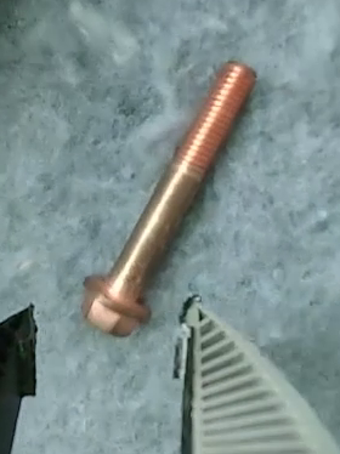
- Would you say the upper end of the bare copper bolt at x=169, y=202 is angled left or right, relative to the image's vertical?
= Right
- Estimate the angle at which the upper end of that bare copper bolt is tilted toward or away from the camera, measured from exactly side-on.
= 5 degrees toward the camera
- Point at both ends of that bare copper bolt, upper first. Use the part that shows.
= x=244, y=64 and x=101, y=329
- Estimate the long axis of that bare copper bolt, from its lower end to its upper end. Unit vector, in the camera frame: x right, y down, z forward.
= (0.47, -0.88, -0.12)
